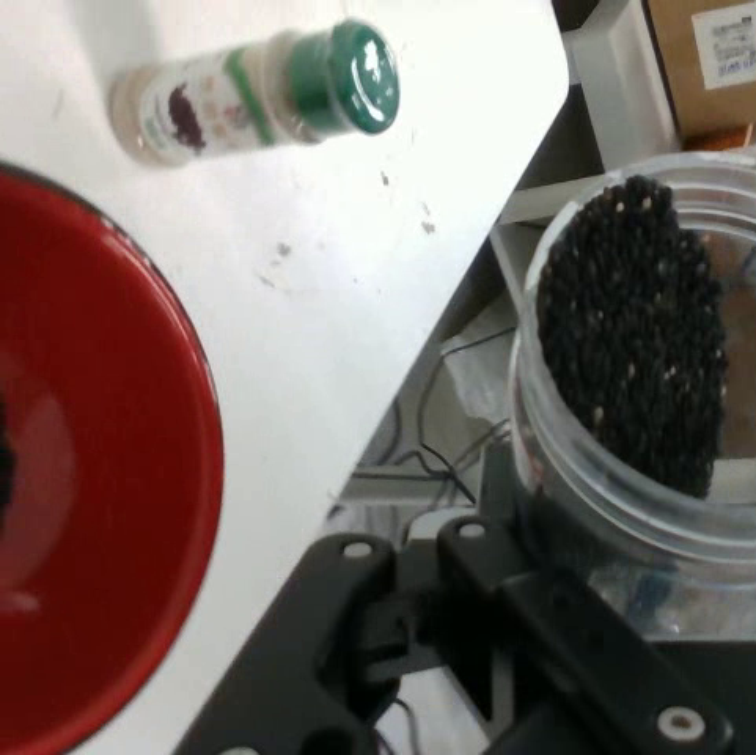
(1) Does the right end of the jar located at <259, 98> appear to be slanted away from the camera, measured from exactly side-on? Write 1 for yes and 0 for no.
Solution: 0
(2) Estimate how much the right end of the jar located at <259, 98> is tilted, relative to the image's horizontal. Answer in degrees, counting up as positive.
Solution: 13
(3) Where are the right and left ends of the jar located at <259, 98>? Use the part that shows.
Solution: <395, 68> and <115, 130>
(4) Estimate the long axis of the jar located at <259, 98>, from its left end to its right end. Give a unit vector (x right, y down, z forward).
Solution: [0.86, -0.07, -0.51]
